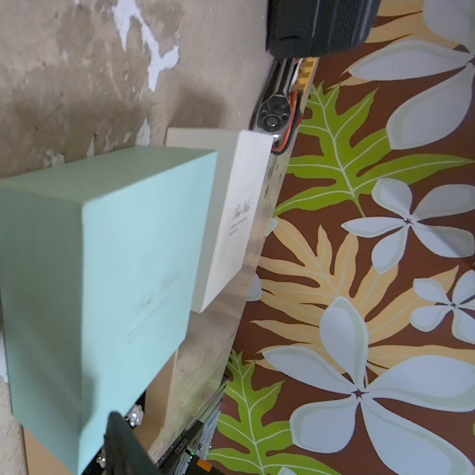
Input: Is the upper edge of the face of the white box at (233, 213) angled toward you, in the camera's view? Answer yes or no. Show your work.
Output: Normal (right, down, forward): [0.95, 0.23, -0.18]
Result: yes
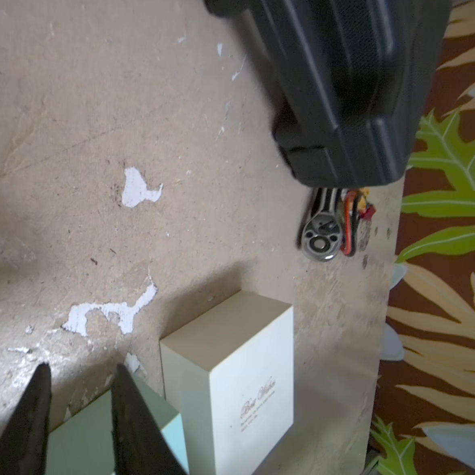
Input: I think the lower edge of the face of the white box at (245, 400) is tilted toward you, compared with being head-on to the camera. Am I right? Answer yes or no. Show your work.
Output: Normal (right, down, forward): [0.86, 0.12, -0.50]
Result: no
